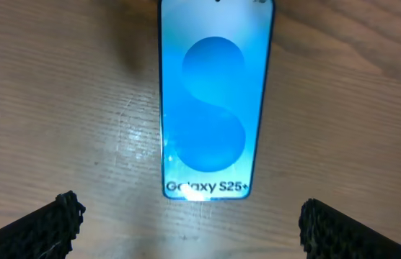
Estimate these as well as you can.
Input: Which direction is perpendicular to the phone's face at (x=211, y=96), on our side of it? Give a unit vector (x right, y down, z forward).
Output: (0.09, 0.35, -0.93)
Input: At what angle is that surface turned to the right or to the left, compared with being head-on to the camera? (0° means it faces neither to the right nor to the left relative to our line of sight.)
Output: 8 deg to the right
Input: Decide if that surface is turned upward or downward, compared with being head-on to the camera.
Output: downward
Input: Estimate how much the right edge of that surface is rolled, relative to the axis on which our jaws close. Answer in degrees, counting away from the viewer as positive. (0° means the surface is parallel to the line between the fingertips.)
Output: 3
